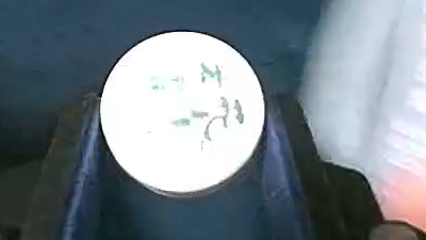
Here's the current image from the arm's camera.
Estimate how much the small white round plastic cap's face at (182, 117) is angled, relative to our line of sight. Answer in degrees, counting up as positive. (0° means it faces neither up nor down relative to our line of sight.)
14

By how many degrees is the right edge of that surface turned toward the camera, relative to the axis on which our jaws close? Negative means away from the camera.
2

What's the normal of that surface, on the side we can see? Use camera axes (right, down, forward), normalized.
[0.01, -0.23, -0.97]

